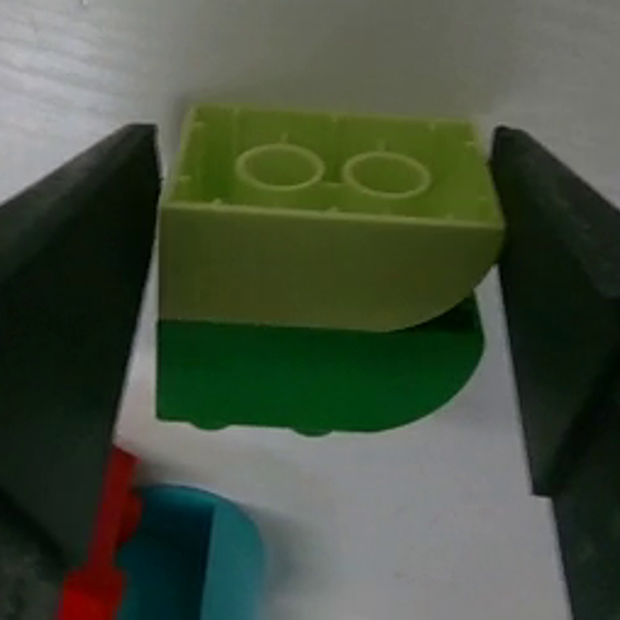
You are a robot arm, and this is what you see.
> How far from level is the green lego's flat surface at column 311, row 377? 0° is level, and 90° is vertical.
3 degrees
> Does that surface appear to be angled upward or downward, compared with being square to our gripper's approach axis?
upward
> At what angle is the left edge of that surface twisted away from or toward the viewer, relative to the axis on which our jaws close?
0 degrees
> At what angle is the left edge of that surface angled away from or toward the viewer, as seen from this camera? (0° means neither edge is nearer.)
3 degrees away from the viewer
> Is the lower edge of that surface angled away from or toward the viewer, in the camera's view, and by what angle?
39 degrees away from the viewer
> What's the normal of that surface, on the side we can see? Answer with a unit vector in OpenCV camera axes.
[-0.05, 0.58, -0.81]
